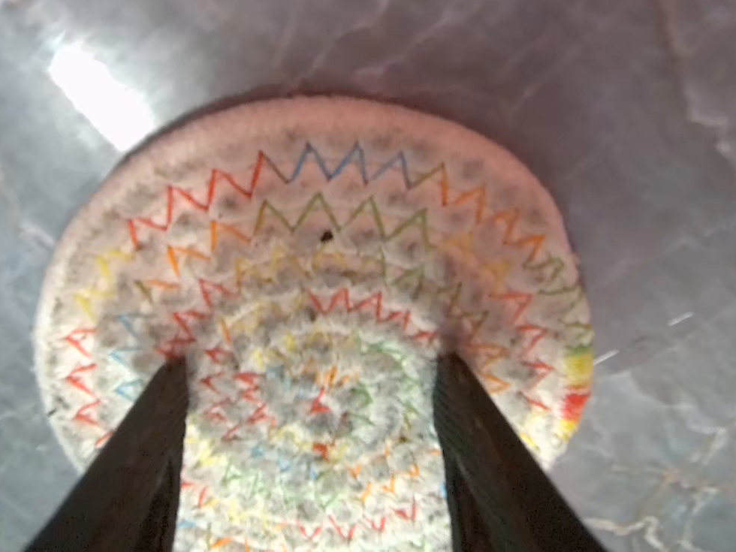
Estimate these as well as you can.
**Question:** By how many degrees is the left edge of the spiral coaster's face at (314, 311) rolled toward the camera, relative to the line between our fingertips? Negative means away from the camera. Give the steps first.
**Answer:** Normal (right, down, forward): x=0.09, y=0.60, z=-0.80
Line between the fingertips: x=0.99, y=-0.02, z=0.10
Result: 0

